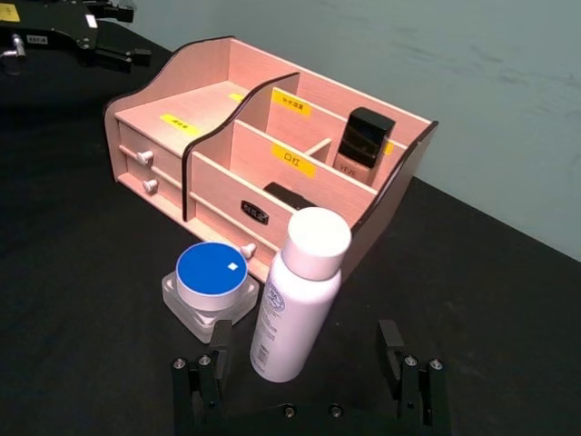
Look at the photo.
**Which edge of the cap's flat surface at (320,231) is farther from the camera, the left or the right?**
The right edge.

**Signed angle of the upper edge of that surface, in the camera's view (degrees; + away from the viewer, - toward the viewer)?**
39

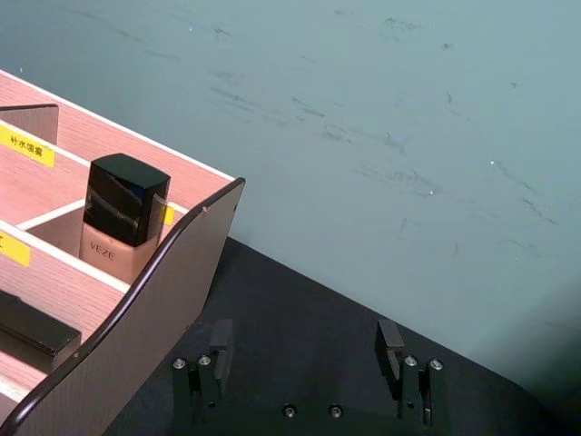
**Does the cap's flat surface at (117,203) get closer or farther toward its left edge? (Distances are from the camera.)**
Farther.

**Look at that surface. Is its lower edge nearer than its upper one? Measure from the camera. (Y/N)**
N

